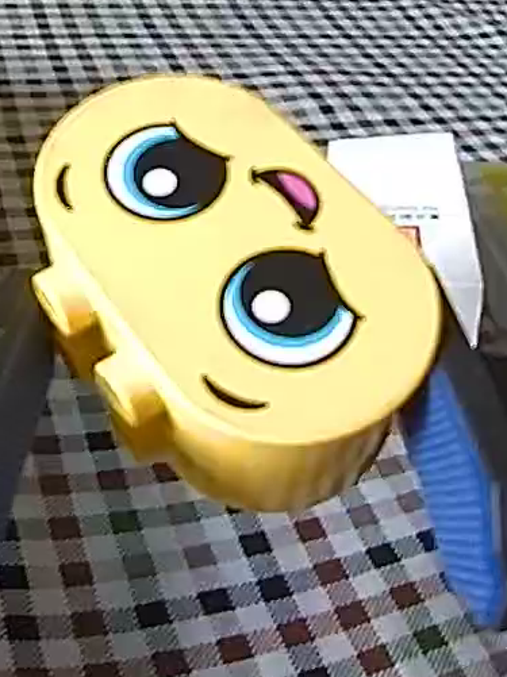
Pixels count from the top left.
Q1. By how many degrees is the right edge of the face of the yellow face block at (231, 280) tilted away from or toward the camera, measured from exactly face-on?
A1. away by 3°

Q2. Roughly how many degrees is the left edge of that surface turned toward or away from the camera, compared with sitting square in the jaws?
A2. toward by 1°

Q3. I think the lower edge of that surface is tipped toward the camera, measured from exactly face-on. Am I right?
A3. yes

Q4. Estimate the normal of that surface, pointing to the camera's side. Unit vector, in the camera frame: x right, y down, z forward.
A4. x=0.07, y=-0.44, z=-0.90

